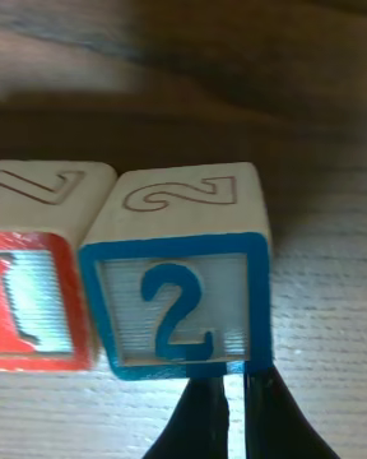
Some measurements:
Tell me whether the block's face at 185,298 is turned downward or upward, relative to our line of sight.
Downward
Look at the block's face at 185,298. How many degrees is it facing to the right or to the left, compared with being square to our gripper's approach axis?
2 degrees to the right
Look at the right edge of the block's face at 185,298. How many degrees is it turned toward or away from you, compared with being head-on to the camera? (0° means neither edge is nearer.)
4 degrees toward me
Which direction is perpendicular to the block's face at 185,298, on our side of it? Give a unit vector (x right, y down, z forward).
[-0.06, 0.39, -0.92]
